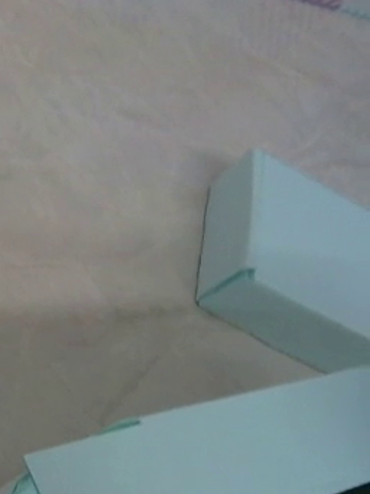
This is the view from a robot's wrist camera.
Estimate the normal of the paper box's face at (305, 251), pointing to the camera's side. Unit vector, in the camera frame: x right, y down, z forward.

x=0.63, y=-0.47, z=-0.62

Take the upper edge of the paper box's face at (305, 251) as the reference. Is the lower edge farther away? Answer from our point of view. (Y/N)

N

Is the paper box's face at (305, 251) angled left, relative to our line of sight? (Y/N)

N

